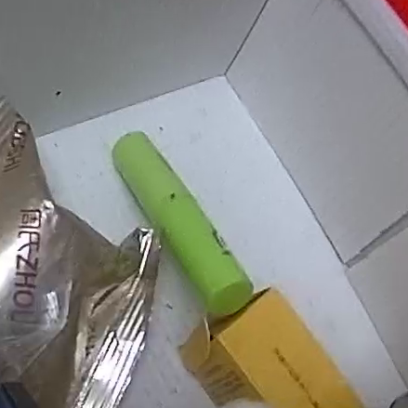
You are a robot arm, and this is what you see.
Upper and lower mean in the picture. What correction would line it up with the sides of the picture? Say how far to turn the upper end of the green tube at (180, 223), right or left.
Turn it right by 35°.
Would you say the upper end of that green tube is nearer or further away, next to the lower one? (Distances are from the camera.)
Further away.
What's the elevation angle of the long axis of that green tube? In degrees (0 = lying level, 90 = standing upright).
19°.
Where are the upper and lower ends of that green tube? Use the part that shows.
(119, 138) and (238, 310)
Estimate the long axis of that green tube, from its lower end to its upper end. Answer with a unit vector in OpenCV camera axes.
[-0.51, -0.67, 0.54]
